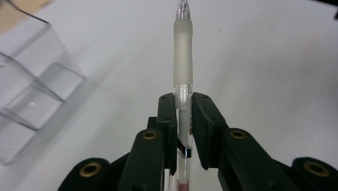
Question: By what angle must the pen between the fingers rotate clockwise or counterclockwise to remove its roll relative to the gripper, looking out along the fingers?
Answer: Turn it clockwise by 1 degree.

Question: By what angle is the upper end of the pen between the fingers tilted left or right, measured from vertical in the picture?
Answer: 0 degrees.

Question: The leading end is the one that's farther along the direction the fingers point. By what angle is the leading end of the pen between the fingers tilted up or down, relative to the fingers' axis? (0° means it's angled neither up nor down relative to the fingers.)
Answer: Up by 69 degrees.

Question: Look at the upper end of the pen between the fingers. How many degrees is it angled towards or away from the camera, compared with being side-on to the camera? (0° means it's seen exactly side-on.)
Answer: Away from the camera by 3 degrees.

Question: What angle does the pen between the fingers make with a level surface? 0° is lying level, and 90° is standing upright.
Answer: 25 degrees.

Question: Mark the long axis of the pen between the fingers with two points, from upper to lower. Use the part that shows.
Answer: (183, 0) and (184, 190)

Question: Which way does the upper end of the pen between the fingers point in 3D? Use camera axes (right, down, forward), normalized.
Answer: x=0.00, y=-1.00, z=0.05

